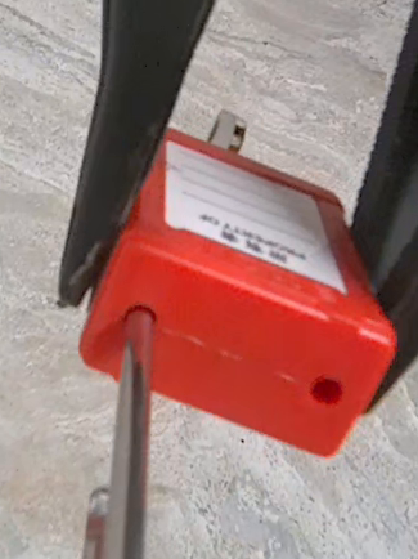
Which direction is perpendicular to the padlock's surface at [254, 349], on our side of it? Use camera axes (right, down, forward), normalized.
x=0.03, y=0.50, z=-0.87

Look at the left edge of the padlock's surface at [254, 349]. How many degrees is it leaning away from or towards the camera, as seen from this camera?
5° towards.

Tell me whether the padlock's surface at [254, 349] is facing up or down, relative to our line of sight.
Down.

